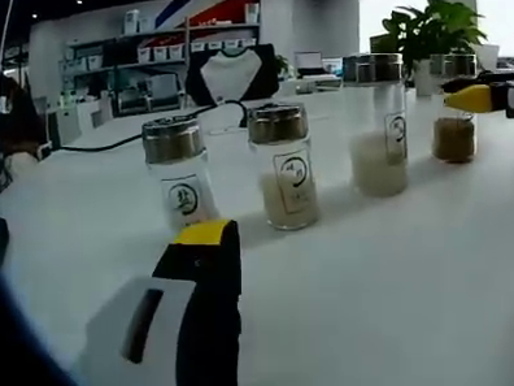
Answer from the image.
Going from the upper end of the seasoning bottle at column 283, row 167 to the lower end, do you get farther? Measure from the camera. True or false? true
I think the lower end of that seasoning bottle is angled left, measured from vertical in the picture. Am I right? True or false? false
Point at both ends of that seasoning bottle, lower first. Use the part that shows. column 296, row 229 and column 275, row 104
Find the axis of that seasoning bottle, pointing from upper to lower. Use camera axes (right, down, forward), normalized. [0.19, 0.92, 0.34]
